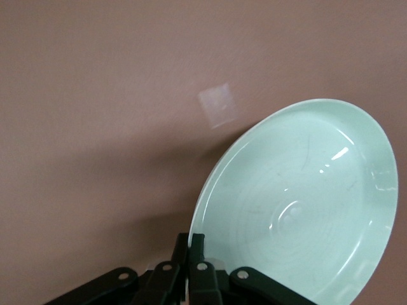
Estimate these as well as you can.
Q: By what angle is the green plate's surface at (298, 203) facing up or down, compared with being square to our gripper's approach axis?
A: 8 degrees down
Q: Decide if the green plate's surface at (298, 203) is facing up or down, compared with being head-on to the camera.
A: Down
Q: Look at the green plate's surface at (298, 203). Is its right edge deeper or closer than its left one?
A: Deeper
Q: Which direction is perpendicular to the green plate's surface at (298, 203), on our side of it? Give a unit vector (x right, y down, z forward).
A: (0.22, 0.20, -0.95)
